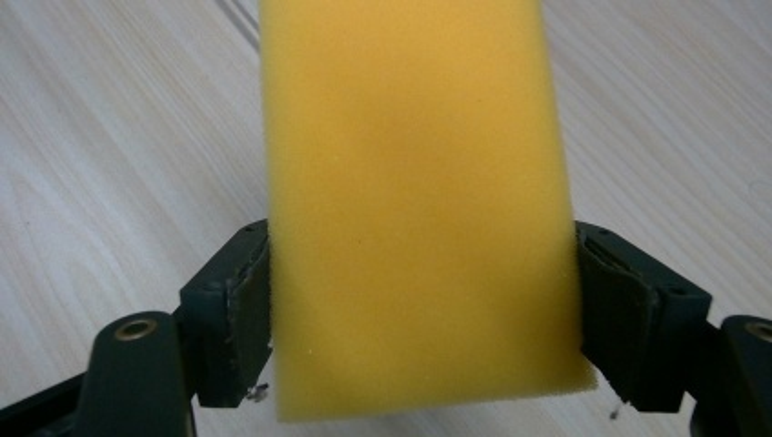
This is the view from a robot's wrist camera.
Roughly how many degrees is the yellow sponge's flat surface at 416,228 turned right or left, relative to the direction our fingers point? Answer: 0°
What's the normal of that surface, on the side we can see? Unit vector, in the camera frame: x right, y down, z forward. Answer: (0.01, -0.09, -1.00)
